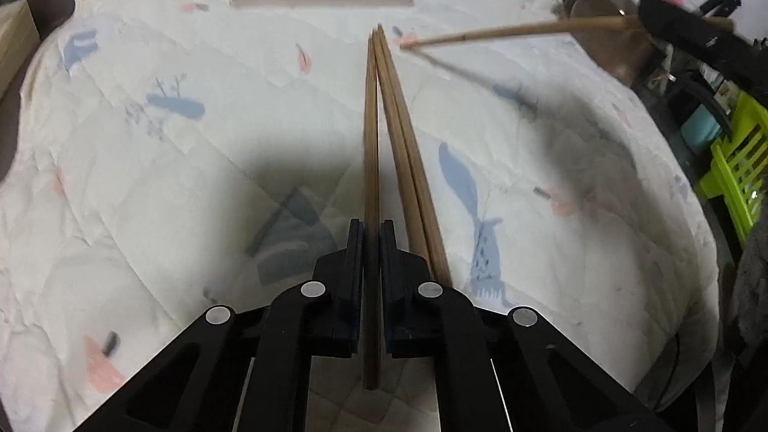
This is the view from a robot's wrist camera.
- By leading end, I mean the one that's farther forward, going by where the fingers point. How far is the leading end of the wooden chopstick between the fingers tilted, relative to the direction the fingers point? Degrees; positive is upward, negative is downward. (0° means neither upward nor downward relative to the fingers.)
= 34
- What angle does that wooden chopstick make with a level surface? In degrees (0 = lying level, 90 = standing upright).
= 2°
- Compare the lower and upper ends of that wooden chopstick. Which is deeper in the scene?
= The upper end
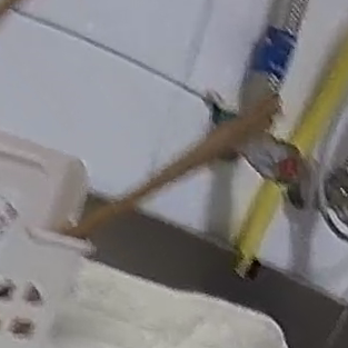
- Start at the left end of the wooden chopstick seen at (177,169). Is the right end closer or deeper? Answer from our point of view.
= Closer
